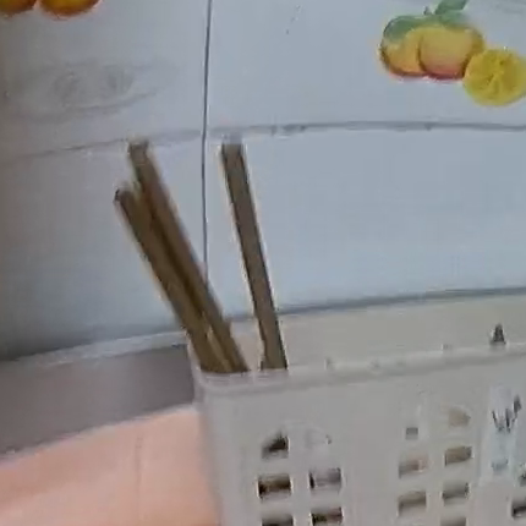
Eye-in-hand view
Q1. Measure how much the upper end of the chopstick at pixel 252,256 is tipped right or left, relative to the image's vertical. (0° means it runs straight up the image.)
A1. 12° left.

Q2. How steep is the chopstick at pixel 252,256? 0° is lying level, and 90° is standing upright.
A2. 68°.

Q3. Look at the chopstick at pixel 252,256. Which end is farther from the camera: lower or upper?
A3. The lower end.

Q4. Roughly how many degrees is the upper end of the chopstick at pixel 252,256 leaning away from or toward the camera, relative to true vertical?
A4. 20° toward the camera.

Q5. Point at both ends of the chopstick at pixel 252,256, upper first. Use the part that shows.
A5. 230,141 and 279,371

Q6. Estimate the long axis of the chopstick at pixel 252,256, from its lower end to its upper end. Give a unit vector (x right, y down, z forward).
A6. x=-0.19, y=-0.81, z=-0.56

